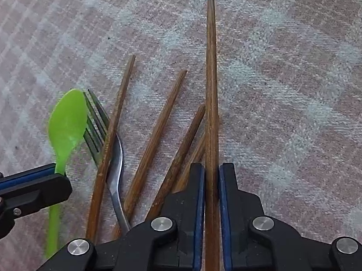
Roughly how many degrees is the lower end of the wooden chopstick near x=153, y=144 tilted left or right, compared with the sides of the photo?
22° left
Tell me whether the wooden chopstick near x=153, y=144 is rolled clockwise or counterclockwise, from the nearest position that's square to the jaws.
Clockwise
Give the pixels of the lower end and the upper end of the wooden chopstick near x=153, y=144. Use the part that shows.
x=124, y=219 and x=184, y=69
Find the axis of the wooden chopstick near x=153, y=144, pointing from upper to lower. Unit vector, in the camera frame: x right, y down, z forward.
[-0.38, 0.93, 0.02]
